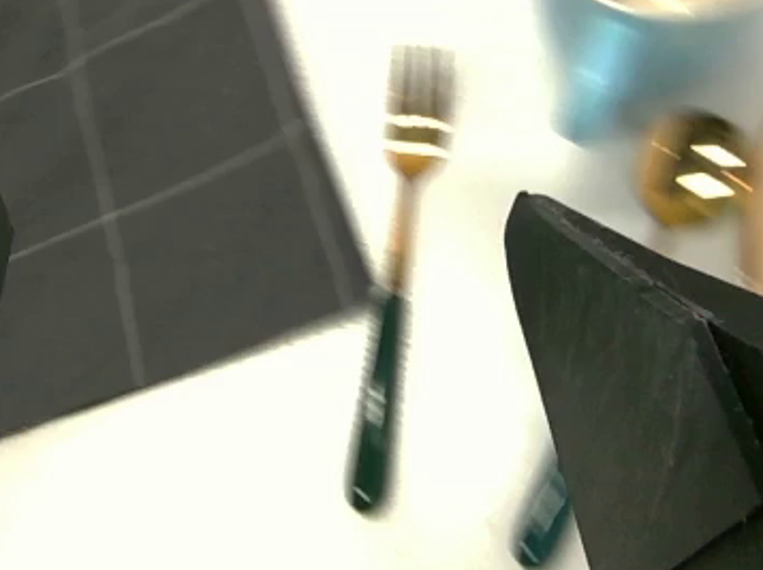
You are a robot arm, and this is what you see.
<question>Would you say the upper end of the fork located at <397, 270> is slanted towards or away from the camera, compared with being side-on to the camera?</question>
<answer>Away from the camera.</answer>
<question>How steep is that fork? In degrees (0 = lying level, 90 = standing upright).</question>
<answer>1 deg.</answer>
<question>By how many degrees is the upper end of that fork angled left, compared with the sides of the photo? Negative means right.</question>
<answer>-8</answer>
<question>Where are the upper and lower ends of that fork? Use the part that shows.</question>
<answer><428, 47> and <362, 511></answer>
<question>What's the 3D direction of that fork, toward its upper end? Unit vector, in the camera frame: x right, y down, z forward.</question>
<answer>[0.16, -0.97, 0.20]</answer>
